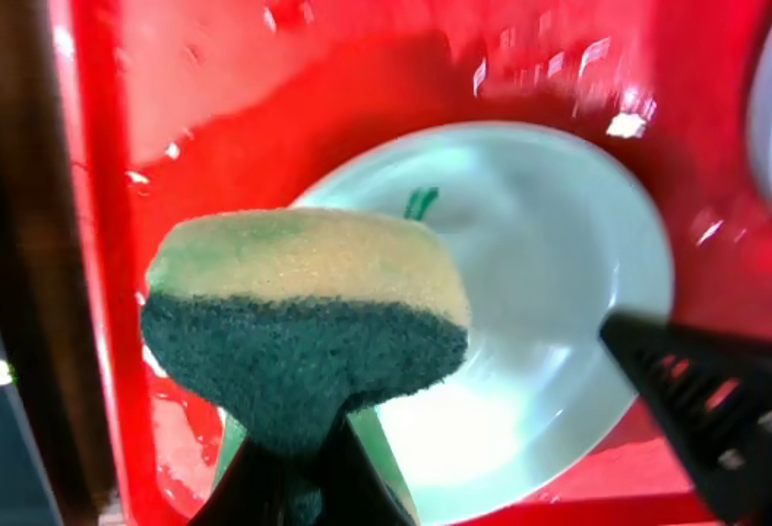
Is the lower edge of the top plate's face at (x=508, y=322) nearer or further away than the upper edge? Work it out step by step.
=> Normal (right, down, forward): (0.27, 0.40, -0.88)
Result: further away
